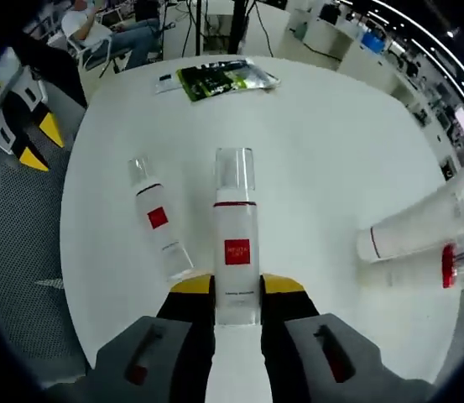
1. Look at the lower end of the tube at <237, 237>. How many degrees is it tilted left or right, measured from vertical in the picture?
right by 1 degree
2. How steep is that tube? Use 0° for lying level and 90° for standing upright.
6 degrees
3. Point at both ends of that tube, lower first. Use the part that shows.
<238, 324> and <235, 148>
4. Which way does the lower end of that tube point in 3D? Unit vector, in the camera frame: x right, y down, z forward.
x=0.01, y=0.97, z=-0.23
